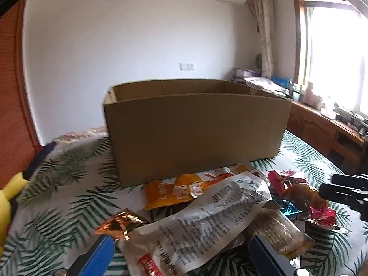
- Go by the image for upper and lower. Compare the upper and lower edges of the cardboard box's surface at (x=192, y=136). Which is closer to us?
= The upper edge.
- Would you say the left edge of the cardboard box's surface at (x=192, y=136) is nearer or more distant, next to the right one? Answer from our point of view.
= Nearer.
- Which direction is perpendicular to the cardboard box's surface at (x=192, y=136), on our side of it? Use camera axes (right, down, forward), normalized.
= (0.36, 0.42, -0.83)
